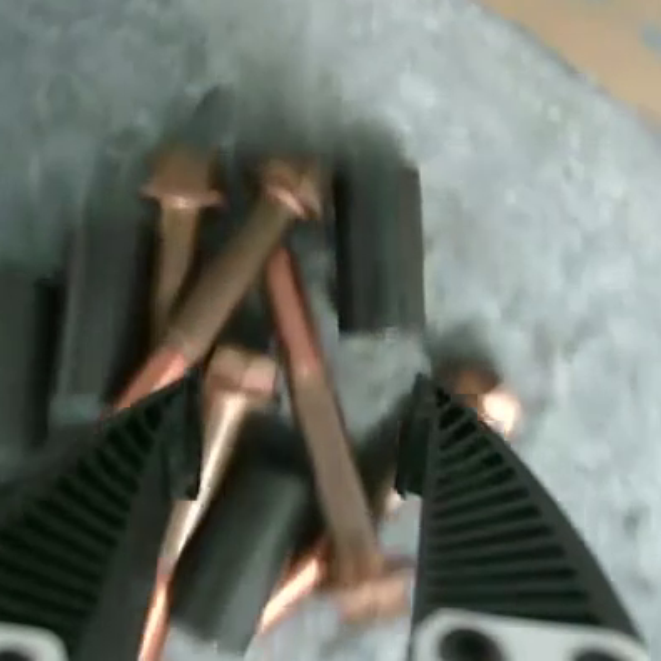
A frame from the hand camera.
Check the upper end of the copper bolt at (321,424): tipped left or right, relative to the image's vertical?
Left

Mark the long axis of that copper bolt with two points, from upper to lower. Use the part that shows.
(274,250) and (375,619)

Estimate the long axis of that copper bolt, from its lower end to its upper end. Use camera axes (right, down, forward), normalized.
[-0.27, -0.95, 0.14]

